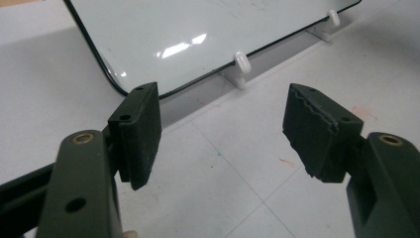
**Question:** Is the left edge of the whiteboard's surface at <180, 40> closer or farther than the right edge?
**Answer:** closer

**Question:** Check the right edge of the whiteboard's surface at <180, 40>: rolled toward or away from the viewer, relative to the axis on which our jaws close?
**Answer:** away

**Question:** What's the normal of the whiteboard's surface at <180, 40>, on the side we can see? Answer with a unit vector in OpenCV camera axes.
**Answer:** x=0.46, y=-0.04, z=-0.89

